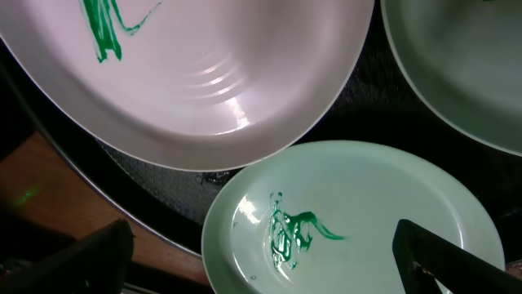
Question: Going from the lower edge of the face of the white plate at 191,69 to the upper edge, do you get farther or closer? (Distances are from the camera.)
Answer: Closer

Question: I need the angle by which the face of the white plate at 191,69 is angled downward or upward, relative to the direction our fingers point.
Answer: 8 degrees downward

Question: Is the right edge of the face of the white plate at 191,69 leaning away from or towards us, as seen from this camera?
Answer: Towards us

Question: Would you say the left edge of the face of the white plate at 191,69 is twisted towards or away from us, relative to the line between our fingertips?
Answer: Away from us

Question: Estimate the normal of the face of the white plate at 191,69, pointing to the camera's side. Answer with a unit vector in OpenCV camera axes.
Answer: [-0.16, 0.53, -0.83]

